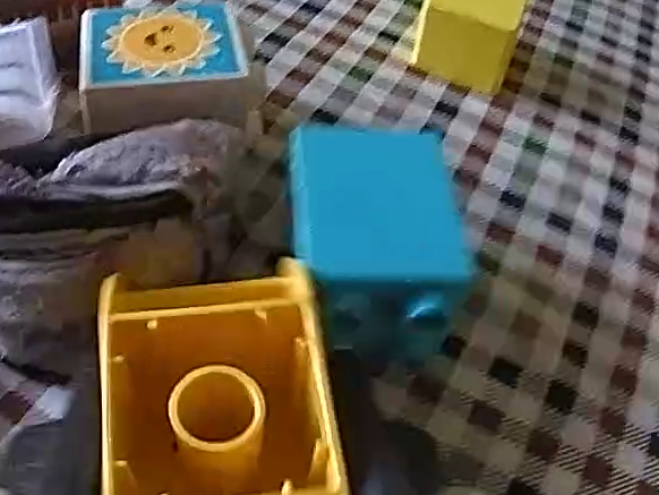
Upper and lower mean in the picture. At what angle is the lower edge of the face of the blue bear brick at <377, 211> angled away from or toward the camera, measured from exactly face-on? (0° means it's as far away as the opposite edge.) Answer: toward the camera by 40°
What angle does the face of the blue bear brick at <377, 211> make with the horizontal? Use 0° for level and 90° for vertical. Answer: 2°
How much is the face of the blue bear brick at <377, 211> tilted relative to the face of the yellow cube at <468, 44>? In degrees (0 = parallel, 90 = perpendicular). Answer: 88°
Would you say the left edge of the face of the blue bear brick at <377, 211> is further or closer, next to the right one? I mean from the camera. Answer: closer
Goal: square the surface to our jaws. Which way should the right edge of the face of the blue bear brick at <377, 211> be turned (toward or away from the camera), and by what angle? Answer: turn it toward the camera by 1°
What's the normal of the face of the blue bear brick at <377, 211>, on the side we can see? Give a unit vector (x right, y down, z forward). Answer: (0.15, -0.59, -0.79)
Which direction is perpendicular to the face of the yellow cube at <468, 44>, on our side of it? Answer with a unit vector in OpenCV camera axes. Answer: (-0.42, 0.66, -0.62)
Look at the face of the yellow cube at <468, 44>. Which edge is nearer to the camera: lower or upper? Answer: the upper edge
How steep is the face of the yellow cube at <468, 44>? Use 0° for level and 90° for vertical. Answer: 87°
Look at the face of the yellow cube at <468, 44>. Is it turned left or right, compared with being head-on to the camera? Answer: left
